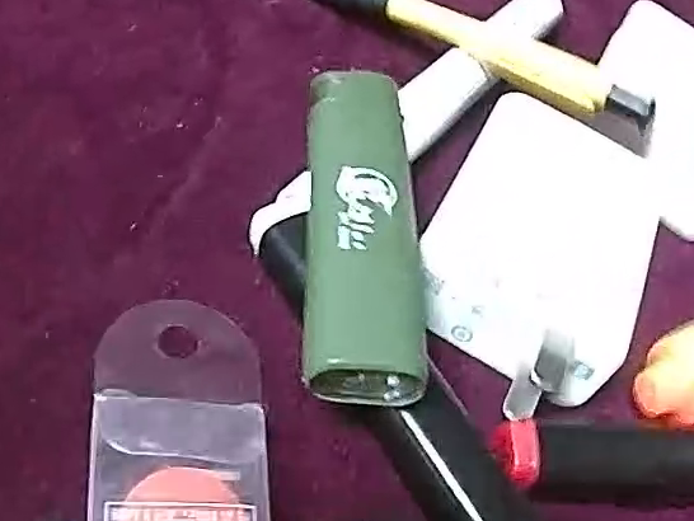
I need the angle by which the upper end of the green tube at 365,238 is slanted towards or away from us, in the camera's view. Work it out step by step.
Ends: upper 358,71; lower 367,406
Axis, lower to upper (right, down, forward): x=0.00, y=-0.77, z=0.63
Result: 43° away.
